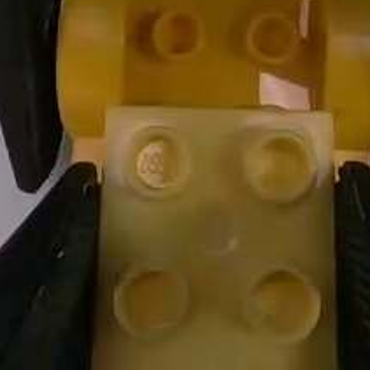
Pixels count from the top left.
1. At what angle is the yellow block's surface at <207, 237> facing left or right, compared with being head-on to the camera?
1° left
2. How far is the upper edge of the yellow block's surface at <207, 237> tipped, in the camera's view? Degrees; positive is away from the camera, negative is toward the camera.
-4
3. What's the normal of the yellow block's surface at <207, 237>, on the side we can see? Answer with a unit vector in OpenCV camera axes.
[-0.06, 0.00, -1.00]
